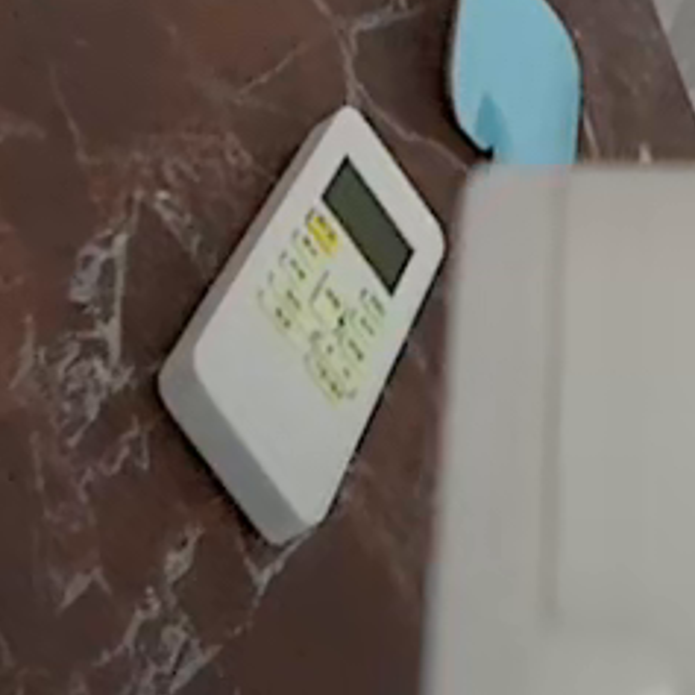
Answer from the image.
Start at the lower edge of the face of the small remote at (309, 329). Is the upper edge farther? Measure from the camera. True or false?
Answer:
true
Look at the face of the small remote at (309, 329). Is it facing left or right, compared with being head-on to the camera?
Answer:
right
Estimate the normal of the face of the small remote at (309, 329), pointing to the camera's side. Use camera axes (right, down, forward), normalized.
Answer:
(0.74, -0.40, -0.54)
